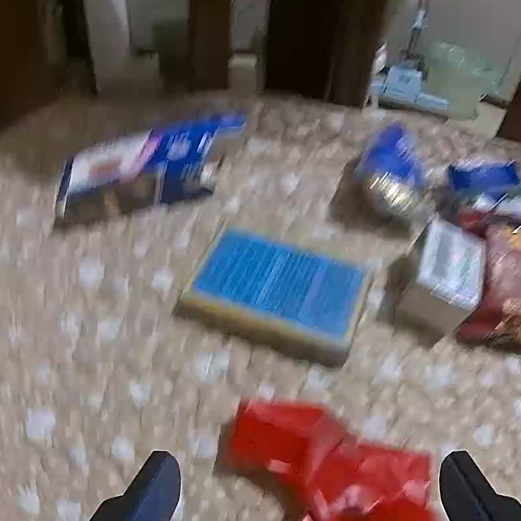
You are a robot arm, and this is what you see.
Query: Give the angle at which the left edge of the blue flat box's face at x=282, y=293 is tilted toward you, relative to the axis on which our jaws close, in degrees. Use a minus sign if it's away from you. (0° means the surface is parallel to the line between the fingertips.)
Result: 4
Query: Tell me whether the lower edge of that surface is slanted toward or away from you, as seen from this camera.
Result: Toward
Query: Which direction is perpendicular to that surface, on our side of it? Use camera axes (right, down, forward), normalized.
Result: [-0.02, -0.63, -0.78]
